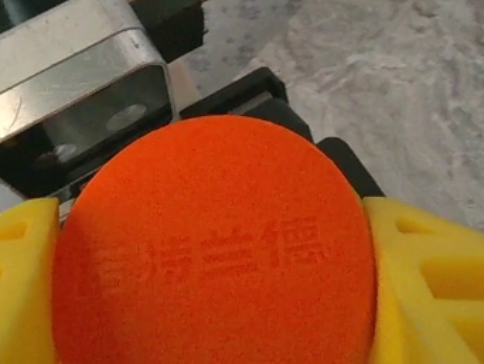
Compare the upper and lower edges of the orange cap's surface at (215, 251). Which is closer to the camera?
Lower
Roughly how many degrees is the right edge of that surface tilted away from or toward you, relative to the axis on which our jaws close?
6° toward
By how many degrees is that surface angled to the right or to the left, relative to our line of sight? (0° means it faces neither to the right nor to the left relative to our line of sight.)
6° left
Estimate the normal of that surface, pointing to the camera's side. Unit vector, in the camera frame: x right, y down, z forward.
[-0.05, -0.35, -0.93]
